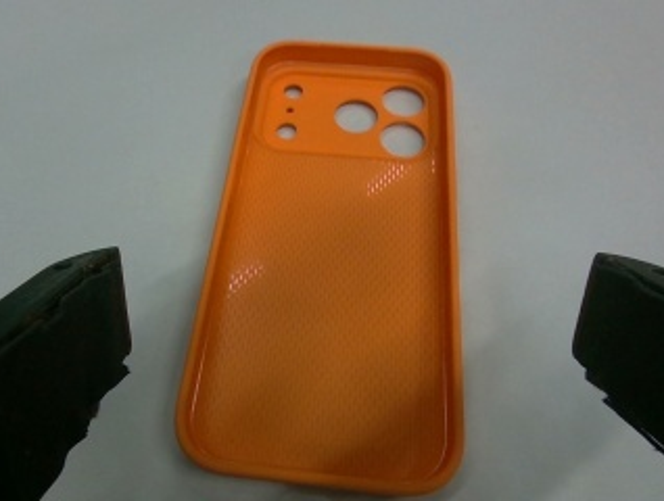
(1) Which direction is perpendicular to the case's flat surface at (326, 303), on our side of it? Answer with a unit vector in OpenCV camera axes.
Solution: (0.05, -0.44, -0.90)
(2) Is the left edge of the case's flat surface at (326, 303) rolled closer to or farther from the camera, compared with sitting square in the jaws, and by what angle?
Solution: 0°
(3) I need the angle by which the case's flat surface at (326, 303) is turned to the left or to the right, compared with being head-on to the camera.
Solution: 3° to the right
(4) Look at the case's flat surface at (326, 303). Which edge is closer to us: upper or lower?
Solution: the lower edge
